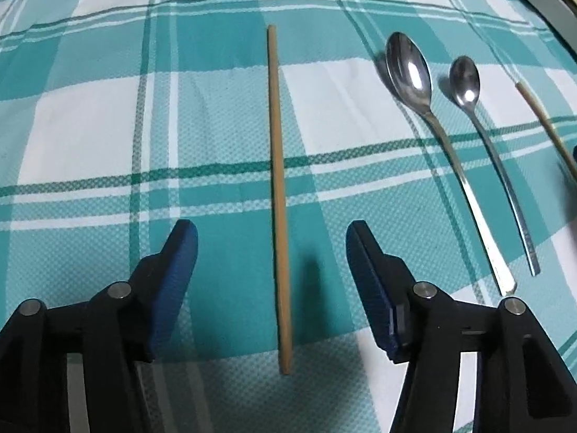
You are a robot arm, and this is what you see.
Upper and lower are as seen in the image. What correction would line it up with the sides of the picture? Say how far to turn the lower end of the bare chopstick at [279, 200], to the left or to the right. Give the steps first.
Ends: lower [285, 374]; upper [270, 25]
Result: turn it left by 3 degrees
